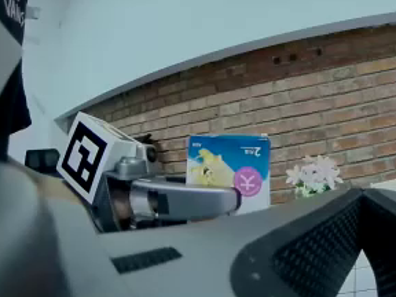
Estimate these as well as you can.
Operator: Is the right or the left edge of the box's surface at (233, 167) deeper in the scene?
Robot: left
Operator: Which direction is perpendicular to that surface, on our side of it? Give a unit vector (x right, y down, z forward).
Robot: [-0.51, -0.04, -0.86]
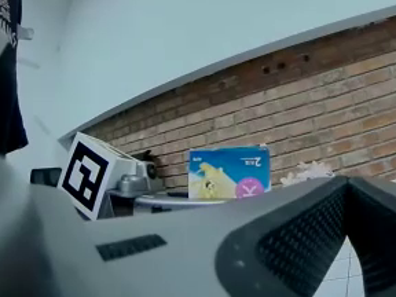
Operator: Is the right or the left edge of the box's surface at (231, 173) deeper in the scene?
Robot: left
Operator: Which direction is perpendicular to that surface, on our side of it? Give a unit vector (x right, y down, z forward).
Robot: [-0.50, -0.08, -0.86]
